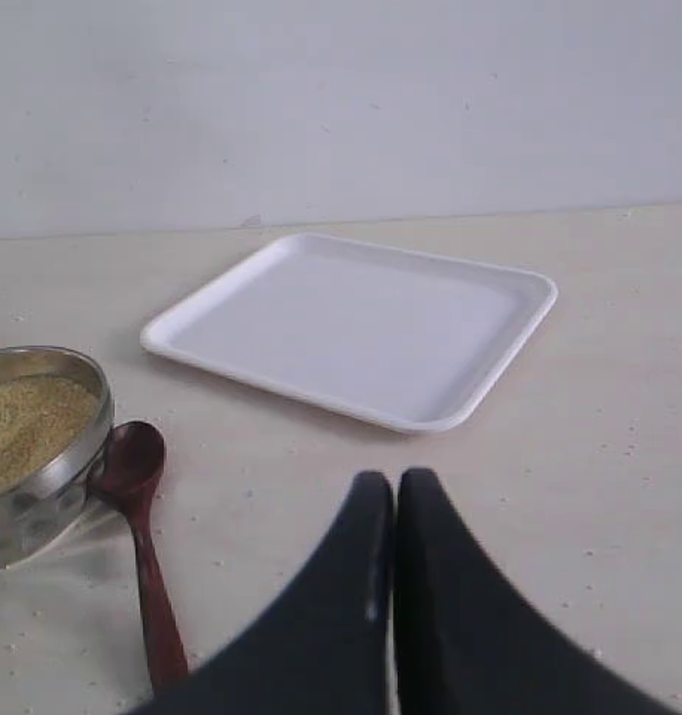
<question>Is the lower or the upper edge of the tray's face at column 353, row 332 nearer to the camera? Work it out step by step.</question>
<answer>Normal (right, down, forward): (-0.14, -0.82, -0.56)
Result: Lower.</answer>
